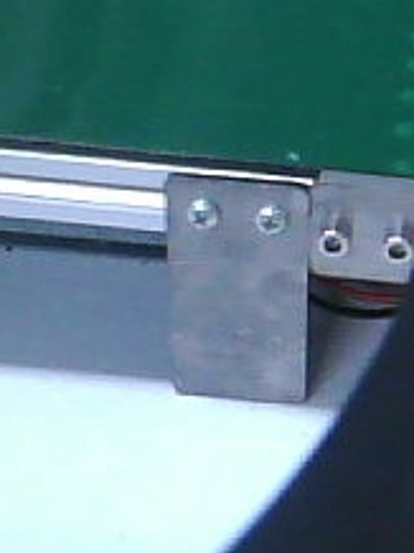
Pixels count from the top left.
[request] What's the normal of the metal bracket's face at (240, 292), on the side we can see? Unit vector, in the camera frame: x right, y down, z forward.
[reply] [-0.21, 0.67, -0.72]
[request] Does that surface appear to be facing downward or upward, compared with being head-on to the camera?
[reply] down
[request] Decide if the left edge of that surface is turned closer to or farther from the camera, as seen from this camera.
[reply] farther
